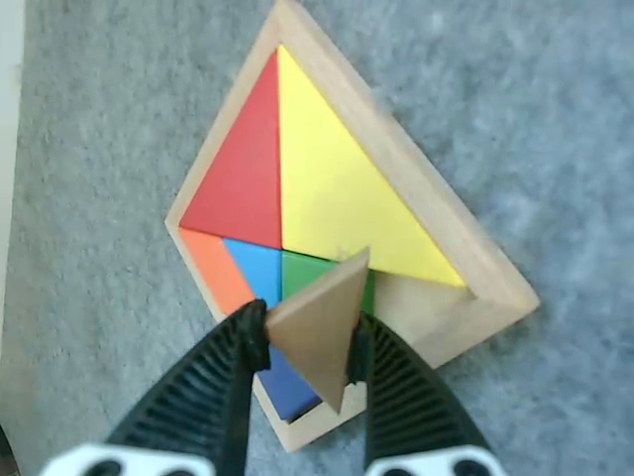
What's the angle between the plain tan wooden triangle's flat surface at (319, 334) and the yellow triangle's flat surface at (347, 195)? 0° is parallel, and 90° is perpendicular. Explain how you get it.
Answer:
Normal (right, down, forward): (-0.05, 0.35, -0.94)
Other normal: (-0.66, 0.15, -0.73)
Result: 40°
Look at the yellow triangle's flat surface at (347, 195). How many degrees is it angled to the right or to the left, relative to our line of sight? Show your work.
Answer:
Normal (right, down, forward): (-0.66, 0.15, -0.73)
Result: 38° left
